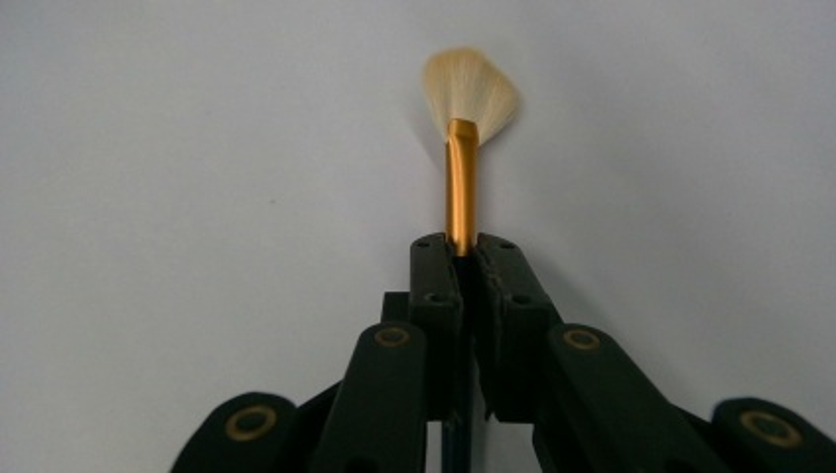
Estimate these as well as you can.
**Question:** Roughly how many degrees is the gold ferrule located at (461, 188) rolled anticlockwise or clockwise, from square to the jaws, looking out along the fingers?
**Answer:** clockwise by 2°

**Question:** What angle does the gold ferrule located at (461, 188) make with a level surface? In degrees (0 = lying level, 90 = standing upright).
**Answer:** 5°

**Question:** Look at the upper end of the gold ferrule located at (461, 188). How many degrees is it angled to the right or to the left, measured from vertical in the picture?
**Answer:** to the right by 2°

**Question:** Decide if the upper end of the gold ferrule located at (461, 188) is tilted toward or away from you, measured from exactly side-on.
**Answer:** away from me

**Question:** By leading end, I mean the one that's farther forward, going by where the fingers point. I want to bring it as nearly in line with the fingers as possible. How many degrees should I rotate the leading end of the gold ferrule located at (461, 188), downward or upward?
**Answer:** turn it downward by 68°

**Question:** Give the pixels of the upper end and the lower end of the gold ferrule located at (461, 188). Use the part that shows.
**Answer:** (462, 119) and (459, 255)

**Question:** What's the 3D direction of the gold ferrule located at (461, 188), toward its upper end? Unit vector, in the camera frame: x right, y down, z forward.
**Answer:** (0.04, -1.00, 0.08)

